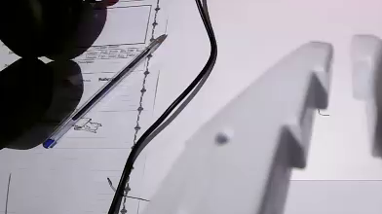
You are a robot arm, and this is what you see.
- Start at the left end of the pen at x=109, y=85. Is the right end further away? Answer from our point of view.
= Nope.
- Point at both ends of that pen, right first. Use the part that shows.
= x=165, y=34 and x=44, y=147
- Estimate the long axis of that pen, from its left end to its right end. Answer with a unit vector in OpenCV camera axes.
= [0.68, -0.67, -0.30]
